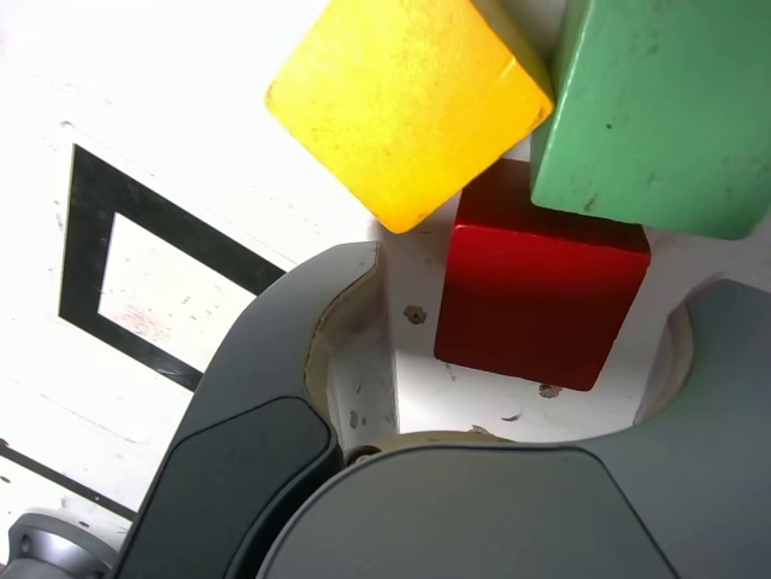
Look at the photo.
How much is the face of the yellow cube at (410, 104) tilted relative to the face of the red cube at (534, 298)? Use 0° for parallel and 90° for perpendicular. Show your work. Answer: Normal (right, down, forward): (-0.23, 0.54, -0.81)
Other normal: (-0.25, 0.51, -0.82)
Result: 2°
